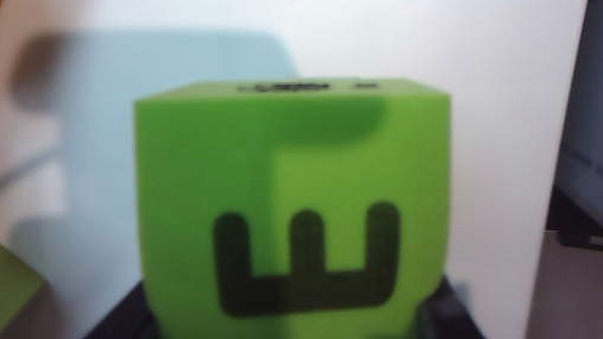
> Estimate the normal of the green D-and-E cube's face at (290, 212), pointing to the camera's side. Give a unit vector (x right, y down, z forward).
[-0.01, 0.23, -0.97]
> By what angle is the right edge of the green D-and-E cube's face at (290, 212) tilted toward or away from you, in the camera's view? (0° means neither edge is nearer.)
2° toward me
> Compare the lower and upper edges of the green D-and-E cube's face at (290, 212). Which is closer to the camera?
the upper edge
